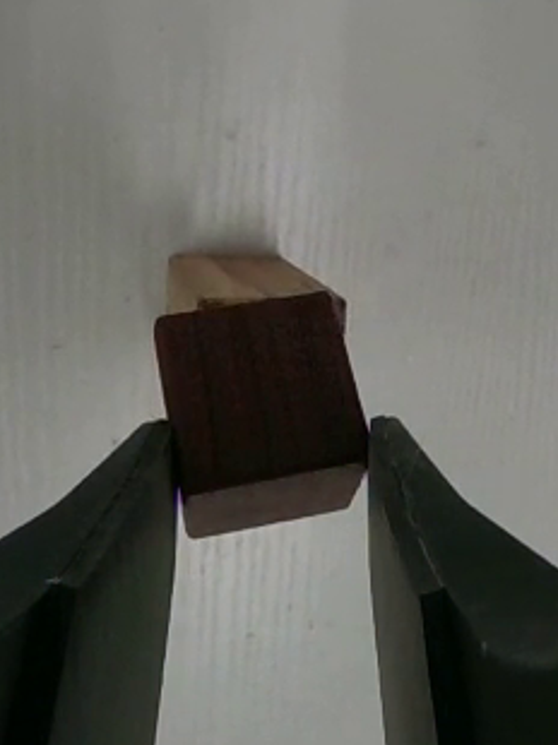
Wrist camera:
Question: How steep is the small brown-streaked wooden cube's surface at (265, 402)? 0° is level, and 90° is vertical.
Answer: 37°

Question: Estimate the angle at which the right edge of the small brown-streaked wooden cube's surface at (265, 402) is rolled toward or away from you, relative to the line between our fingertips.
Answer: 6° away from me

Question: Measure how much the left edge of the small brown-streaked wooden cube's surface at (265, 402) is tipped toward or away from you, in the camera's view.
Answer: 3° toward me

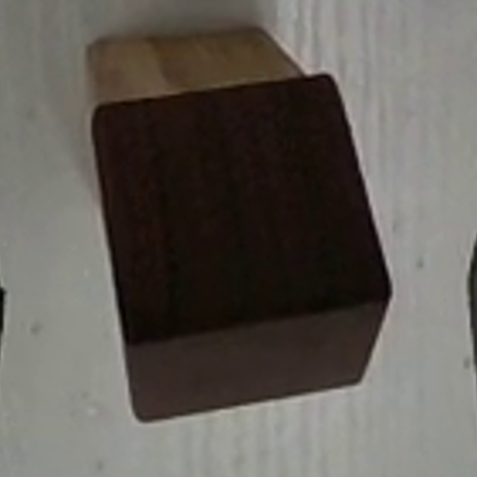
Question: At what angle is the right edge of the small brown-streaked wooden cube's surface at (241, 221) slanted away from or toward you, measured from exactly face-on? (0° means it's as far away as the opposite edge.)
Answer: 2° away from me

